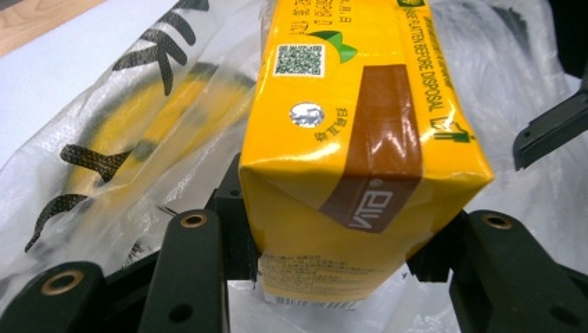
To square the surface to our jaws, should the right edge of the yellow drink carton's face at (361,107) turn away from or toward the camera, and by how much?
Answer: turn it 1 degree toward the camera
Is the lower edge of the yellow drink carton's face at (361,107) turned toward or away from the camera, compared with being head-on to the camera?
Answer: toward the camera
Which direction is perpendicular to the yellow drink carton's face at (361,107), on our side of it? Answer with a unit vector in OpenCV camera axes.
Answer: x=0.01, y=-0.51, z=-0.86
